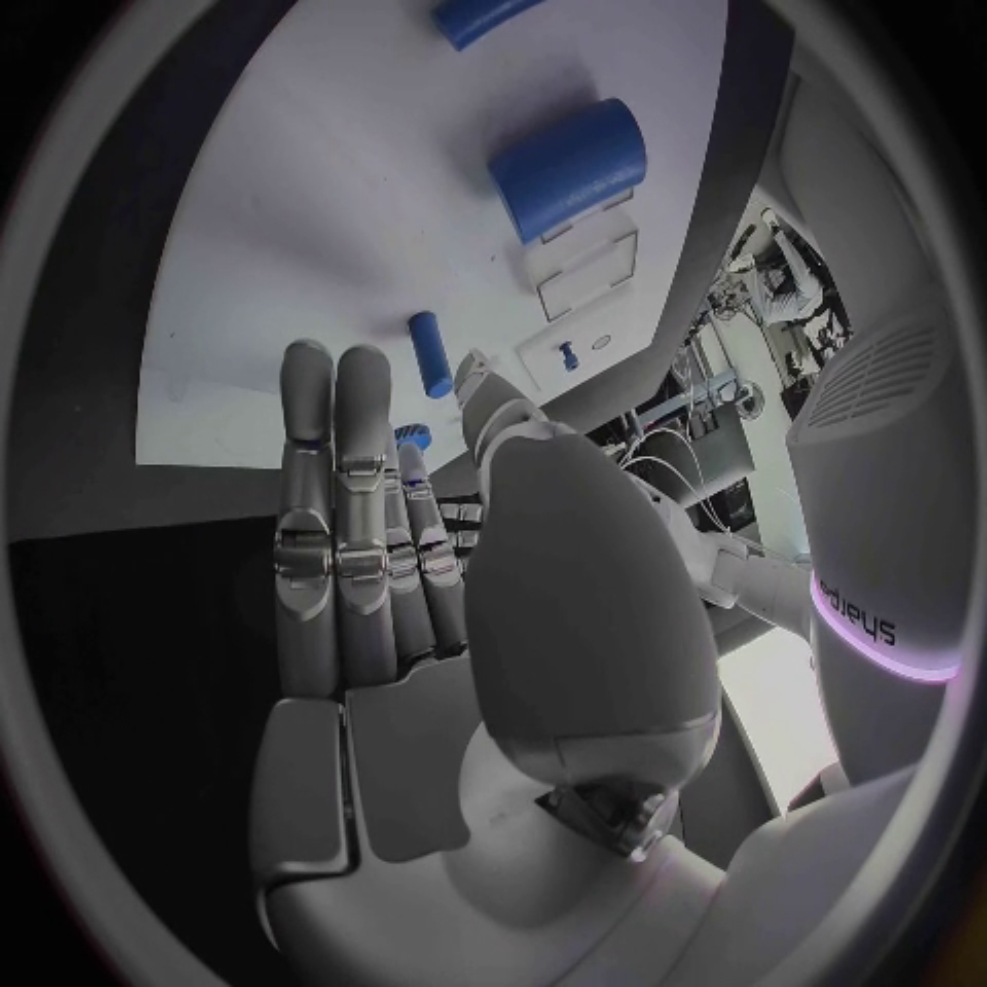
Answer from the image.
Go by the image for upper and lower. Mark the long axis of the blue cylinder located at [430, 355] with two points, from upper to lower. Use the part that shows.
[420, 312] and [440, 397]
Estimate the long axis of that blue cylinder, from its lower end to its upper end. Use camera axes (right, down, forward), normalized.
(-0.32, -0.94, 0.10)
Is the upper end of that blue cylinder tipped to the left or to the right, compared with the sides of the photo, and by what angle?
14° left
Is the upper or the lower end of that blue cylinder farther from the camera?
upper
